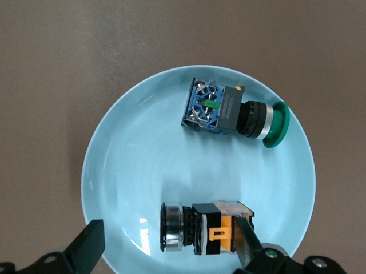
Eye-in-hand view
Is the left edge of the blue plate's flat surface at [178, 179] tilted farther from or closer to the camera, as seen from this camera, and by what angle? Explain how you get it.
Normal (right, down, forward): [0.14, -0.06, -0.99]
Result: Closer by 7°

